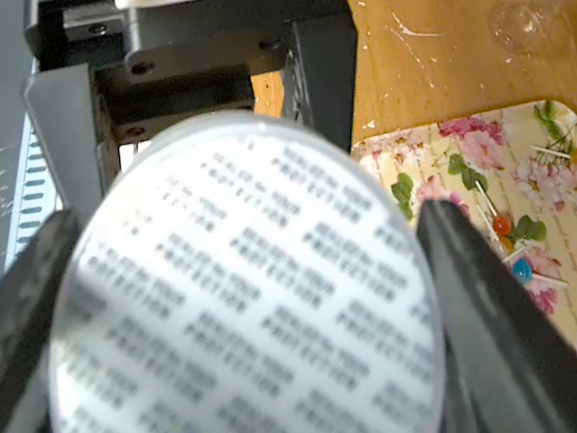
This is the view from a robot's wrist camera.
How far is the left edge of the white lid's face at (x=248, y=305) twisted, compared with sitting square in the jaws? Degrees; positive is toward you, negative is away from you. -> 2
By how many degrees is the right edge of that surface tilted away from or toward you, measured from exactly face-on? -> Away by 3 degrees.
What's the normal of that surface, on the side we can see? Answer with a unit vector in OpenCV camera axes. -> (0.11, 0.06, -0.99)
